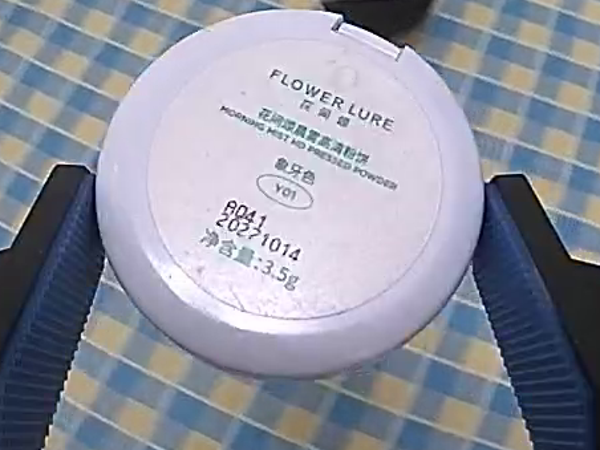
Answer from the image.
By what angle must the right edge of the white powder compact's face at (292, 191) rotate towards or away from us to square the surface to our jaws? 0 deg
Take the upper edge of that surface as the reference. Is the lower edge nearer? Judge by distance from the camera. yes
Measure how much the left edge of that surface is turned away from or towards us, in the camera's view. towards by 1 deg
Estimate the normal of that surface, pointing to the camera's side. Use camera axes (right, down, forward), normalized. (0.02, -0.25, -0.97)
